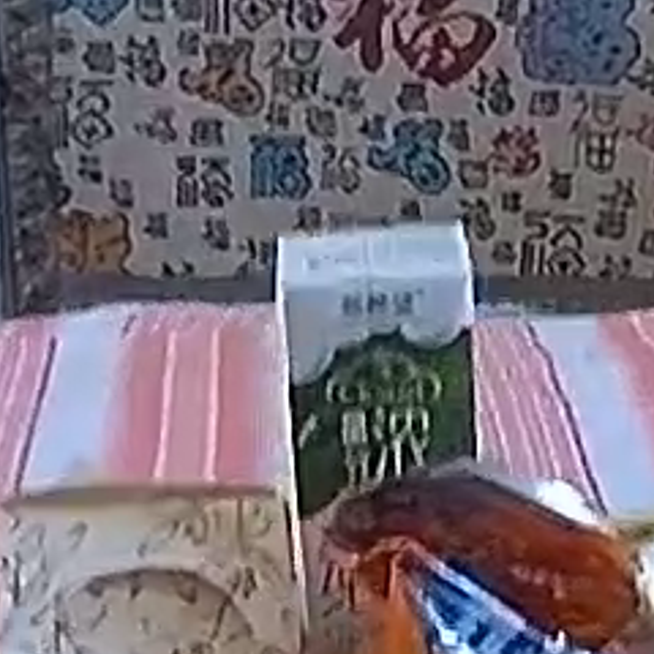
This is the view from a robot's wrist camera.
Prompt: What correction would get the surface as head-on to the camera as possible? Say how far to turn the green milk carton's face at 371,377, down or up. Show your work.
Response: Normal (right, down, forward): x=0.02, y=0.36, z=-0.93
Result: turn it 23 degrees up

